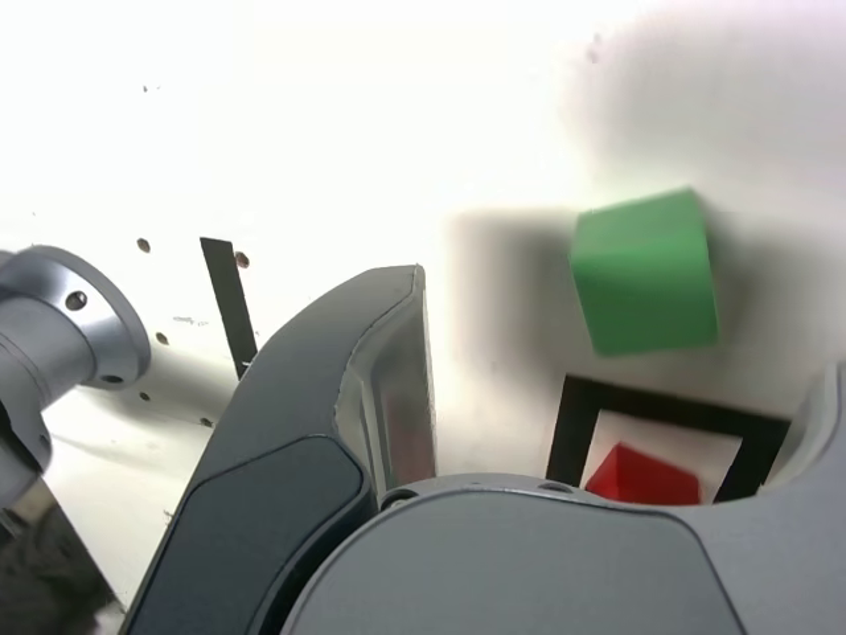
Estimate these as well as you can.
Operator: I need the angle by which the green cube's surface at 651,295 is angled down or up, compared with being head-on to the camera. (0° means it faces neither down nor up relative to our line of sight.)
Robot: down by 30°
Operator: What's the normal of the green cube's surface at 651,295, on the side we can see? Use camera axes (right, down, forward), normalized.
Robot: x=-0.32, y=0.53, z=-0.78
